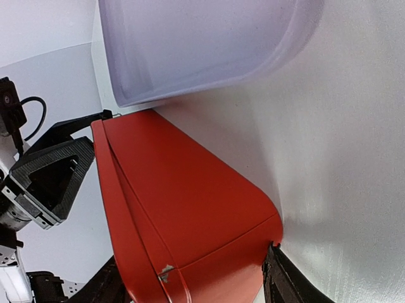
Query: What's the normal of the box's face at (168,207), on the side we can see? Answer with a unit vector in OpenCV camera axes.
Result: [0.02, -0.84, -0.55]
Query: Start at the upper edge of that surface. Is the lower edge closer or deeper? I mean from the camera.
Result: closer
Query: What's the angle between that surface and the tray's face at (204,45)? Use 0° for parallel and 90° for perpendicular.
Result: 88°
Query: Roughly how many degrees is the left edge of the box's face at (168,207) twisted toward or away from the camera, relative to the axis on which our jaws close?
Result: toward by 1°
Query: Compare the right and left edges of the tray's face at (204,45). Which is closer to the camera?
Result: right
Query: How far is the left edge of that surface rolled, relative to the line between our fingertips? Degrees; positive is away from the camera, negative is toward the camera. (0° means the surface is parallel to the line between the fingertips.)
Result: 58
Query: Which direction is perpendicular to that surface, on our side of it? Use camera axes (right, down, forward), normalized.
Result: [-0.84, 0.26, -0.49]
